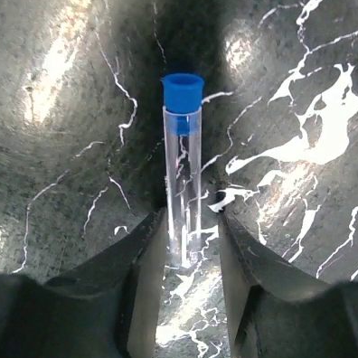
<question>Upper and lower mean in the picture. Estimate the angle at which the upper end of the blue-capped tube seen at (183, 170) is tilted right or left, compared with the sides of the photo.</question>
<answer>1° left.</answer>
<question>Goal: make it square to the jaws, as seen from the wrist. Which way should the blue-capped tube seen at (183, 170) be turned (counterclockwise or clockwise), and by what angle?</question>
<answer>0°.</answer>
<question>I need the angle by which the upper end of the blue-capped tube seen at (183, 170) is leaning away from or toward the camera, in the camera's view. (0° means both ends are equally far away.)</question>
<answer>45° toward the camera.</answer>
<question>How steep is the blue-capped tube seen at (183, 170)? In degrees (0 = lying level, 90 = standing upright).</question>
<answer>9°.</answer>
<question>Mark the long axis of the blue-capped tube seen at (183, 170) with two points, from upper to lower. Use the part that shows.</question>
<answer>(182, 73) and (185, 268)</answer>
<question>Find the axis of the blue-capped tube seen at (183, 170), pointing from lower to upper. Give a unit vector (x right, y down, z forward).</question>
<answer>[-0.02, -0.74, -0.67]</answer>
